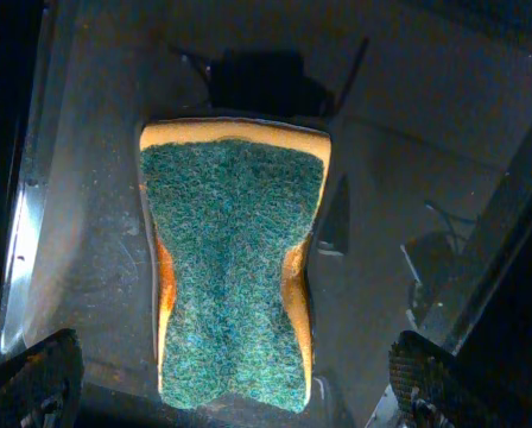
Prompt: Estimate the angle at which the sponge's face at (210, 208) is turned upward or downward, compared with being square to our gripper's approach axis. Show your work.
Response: Normal (right, down, forward): (0.00, 0.25, -0.97)
Fingers: (-0.05, -0.44, 0.90)
Result: 11° up

